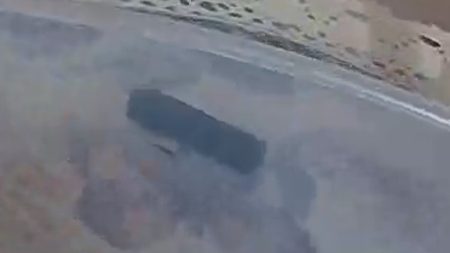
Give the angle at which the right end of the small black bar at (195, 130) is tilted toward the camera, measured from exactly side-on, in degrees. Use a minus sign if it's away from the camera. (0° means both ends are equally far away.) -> -6
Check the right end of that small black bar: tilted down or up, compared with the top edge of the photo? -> down
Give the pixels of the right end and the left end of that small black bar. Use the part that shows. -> (262, 164) and (127, 100)
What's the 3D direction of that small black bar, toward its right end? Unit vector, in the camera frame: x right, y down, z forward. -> [0.90, 0.42, 0.13]
